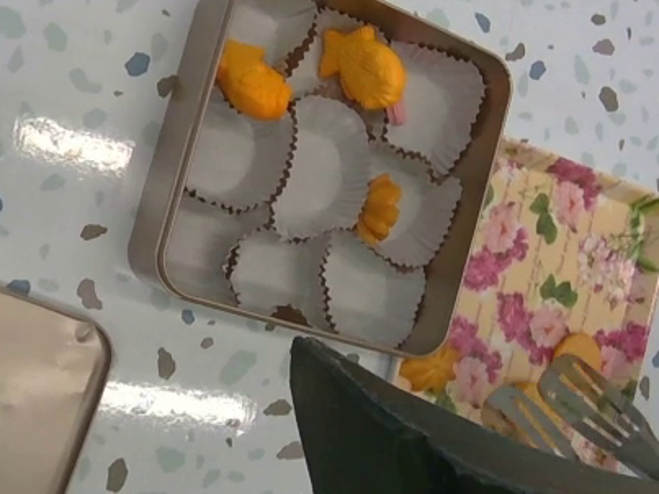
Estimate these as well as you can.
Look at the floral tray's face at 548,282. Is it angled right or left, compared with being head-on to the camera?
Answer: Right
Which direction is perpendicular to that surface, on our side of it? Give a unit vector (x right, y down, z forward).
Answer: x=0.54, y=0.04, z=-0.84
